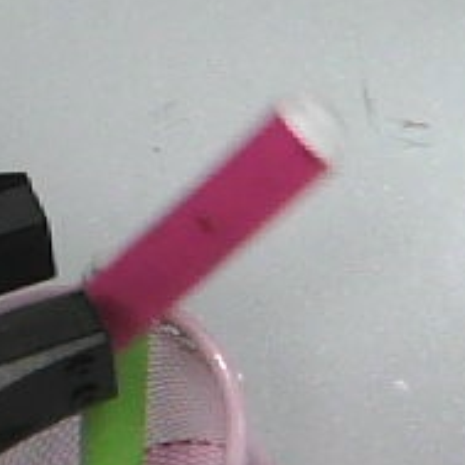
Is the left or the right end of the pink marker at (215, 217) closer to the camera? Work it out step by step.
Ends: right (330, 113); left (94, 328)
Axis, left to right (right, down, forward): [0.56, -0.53, -0.64]
Result: right

